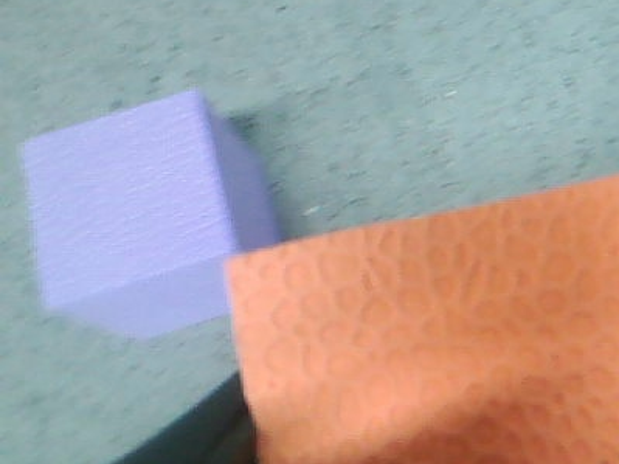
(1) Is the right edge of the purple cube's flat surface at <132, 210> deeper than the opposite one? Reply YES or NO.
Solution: NO
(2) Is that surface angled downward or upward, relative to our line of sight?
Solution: upward
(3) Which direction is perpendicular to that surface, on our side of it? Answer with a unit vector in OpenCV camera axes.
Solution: (-0.30, -0.29, -0.91)
